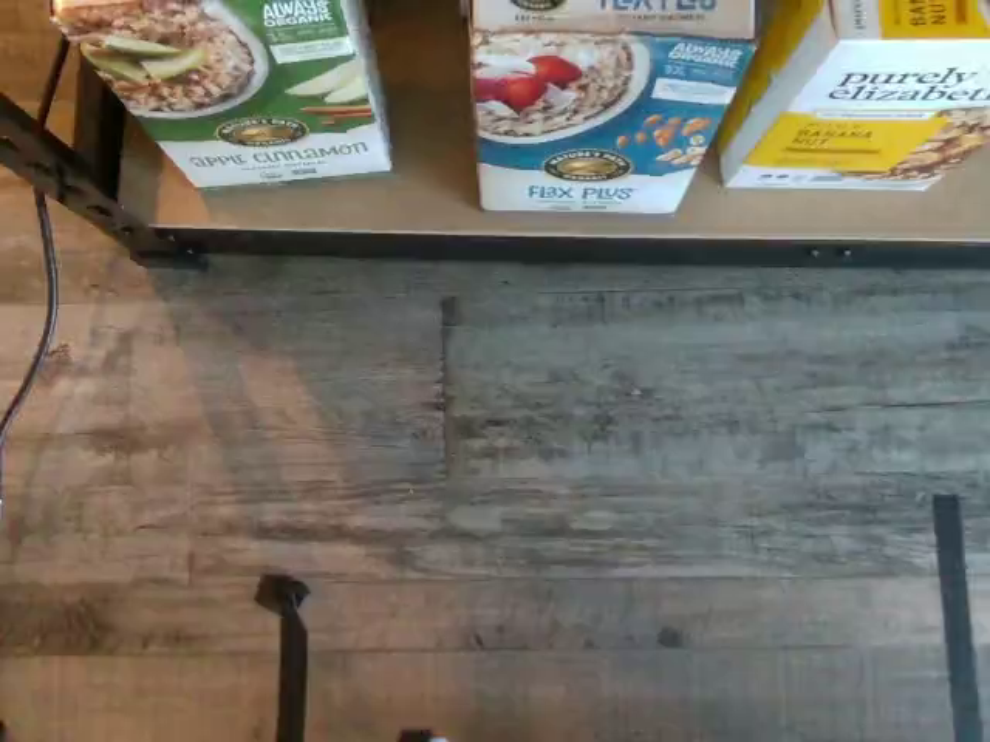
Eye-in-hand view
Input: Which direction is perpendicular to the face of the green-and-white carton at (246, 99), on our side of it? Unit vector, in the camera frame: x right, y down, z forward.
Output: (0.10, 0.98, -0.18)
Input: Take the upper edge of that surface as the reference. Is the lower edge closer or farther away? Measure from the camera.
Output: farther away
